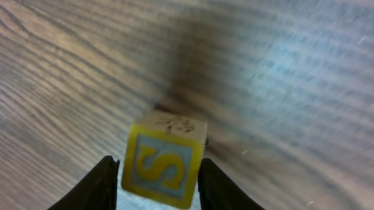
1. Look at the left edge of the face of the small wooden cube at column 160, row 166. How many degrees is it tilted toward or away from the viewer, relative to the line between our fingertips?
Away by 10 degrees.
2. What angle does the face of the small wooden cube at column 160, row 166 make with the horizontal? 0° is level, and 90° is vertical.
11 degrees.
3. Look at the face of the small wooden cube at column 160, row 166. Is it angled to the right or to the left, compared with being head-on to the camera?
Left.
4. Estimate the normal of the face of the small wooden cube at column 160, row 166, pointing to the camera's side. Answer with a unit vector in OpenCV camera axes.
[-0.07, -0.03, -1.00]
